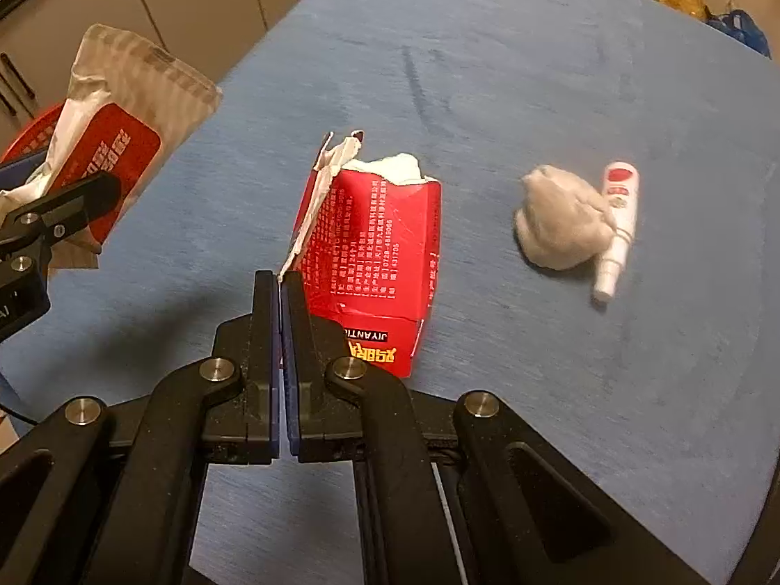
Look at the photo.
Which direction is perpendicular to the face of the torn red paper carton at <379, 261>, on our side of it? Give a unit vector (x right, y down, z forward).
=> [0.14, 0.02, -0.99]
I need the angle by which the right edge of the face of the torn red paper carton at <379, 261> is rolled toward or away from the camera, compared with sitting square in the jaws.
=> Toward the camera by 8 deg.
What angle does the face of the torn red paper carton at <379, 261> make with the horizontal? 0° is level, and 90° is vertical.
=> 23 deg.
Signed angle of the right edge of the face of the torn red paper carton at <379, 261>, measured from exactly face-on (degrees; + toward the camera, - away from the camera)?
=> -7
